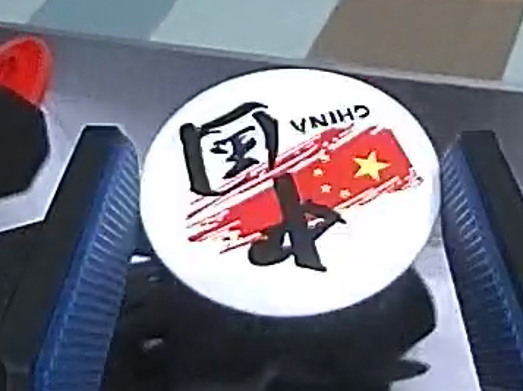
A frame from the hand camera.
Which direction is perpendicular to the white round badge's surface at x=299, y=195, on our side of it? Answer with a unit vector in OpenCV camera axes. [-0.10, -0.44, -0.90]
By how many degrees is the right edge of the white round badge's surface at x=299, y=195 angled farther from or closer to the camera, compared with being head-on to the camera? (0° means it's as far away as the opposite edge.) 4 degrees closer to the camera
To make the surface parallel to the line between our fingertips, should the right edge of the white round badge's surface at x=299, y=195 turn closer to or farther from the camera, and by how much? turn it 4 degrees farther from the camera
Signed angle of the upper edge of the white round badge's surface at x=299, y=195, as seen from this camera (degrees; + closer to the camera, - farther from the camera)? -26
